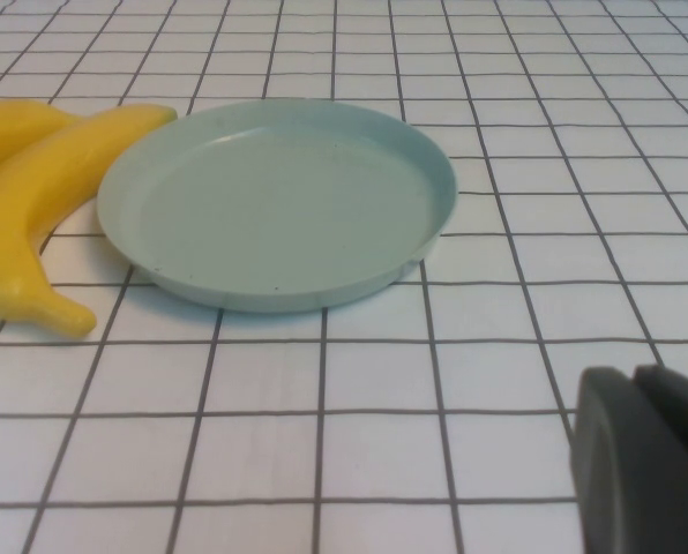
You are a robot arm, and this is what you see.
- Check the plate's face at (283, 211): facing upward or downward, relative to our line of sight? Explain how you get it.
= Normal (right, down, forward): (0.00, -0.76, -0.65)
Result: up
